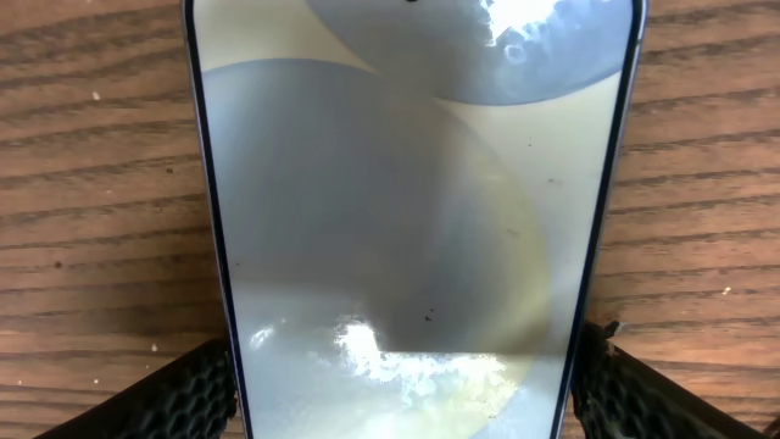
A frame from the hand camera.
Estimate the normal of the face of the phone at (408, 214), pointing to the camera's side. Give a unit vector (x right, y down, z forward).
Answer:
(-0.03, 0.35, -0.93)
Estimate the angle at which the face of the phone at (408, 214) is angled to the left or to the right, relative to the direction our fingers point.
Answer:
1° to the left.
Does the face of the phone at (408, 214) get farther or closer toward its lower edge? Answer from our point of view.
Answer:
Farther.
